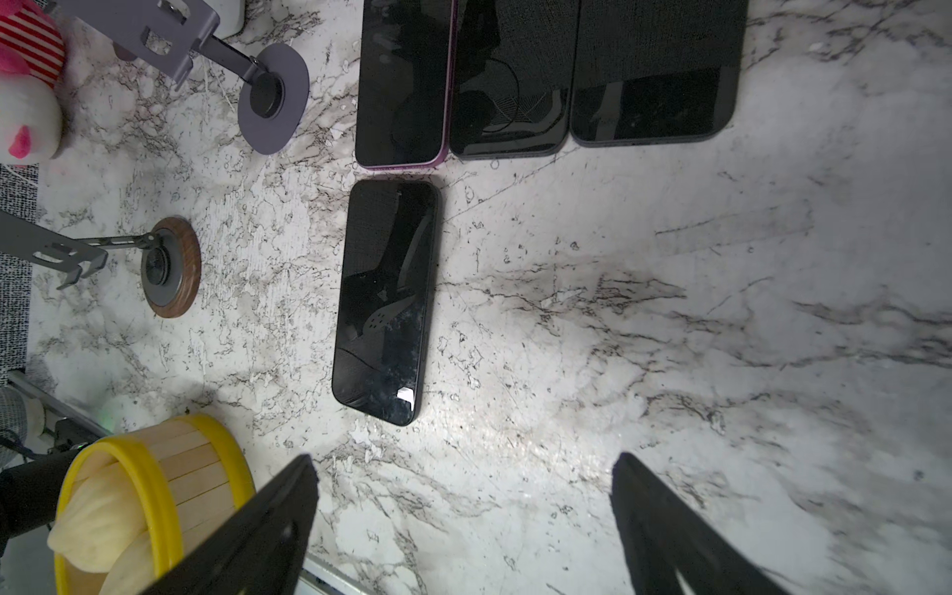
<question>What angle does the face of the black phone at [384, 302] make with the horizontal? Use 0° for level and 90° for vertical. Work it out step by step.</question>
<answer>Normal (right, down, forward): x=-0.38, y=0.02, z=-0.92
Up: x=-0.37, y=0.01, z=-0.93
Result: 1°</answer>
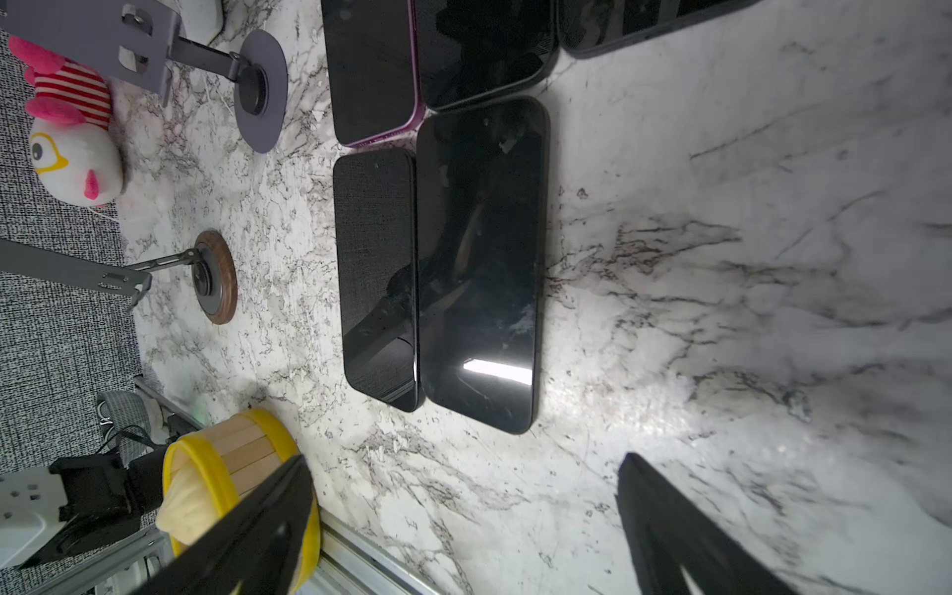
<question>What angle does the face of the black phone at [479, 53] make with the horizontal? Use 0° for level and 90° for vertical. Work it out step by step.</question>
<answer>Normal (right, down, forward): x=-0.53, y=0.20, z=-0.82
Up: x=-0.52, y=0.16, z=-0.84
Result: 3°</answer>
